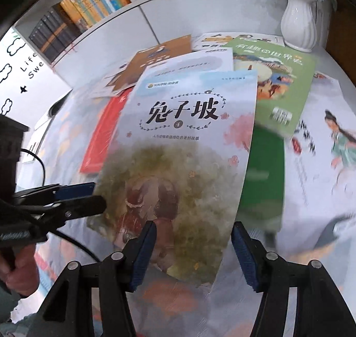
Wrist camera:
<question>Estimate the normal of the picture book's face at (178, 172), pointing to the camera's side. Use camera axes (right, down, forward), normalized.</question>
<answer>(-0.41, -0.33, -0.85)</answer>
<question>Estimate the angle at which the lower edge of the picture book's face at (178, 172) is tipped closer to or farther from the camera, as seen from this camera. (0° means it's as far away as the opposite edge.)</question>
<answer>closer by 20°</answer>
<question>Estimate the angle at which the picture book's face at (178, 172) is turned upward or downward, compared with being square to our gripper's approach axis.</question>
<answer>up by 31°</answer>
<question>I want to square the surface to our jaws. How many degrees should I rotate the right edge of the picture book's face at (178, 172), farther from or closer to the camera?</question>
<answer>turn it farther from the camera by 20°</answer>
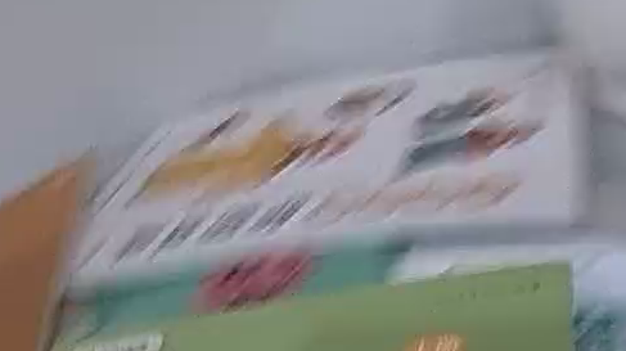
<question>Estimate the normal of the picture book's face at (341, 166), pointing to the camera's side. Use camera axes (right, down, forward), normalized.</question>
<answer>(-0.30, -0.85, -0.44)</answer>
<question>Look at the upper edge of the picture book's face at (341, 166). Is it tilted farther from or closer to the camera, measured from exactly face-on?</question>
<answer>farther</answer>
